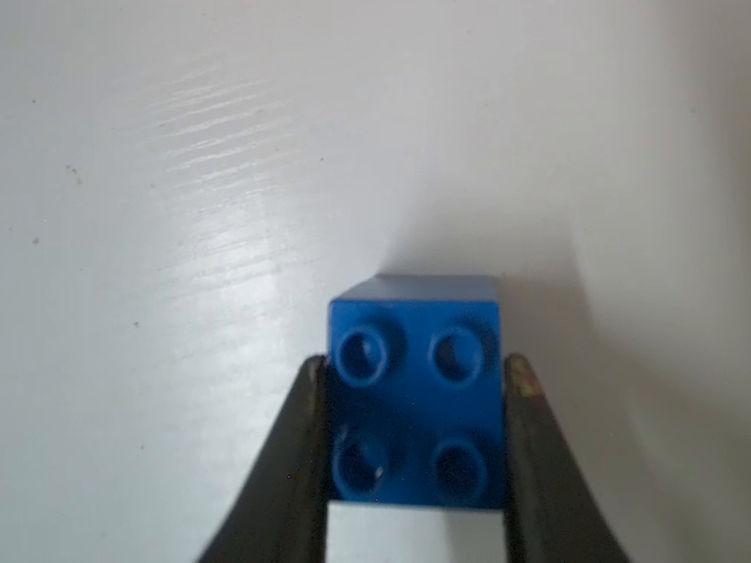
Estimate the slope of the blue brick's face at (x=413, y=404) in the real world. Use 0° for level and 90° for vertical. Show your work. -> Normal (right, down, forward): [-0.15, 0.10, -0.98]
Up: [-0.17, 0.12, -0.98]
Result: 2°
